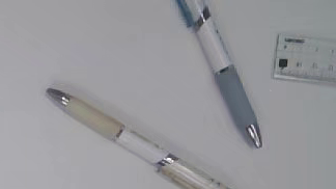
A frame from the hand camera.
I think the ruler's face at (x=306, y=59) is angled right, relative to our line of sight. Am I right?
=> yes
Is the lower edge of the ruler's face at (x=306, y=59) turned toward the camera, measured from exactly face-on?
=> yes
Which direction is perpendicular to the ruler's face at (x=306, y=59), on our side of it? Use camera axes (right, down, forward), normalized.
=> x=0.29, y=-0.19, z=-0.94
